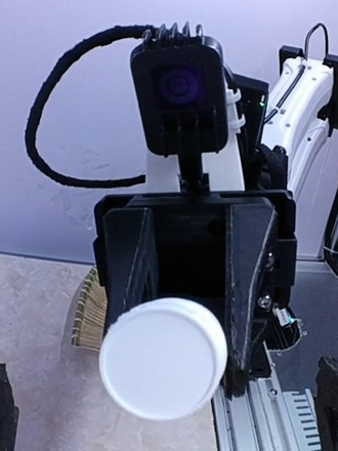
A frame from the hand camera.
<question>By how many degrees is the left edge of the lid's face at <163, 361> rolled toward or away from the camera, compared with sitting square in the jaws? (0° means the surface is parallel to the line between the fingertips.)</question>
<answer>Away by 9°</answer>
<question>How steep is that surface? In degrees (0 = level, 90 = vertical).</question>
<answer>59°</answer>
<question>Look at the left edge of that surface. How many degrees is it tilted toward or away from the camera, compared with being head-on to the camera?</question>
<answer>Away by 10°</answer>
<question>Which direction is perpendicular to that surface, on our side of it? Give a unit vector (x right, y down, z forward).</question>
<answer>(-0.14, -0.09, -0.99)</answer>
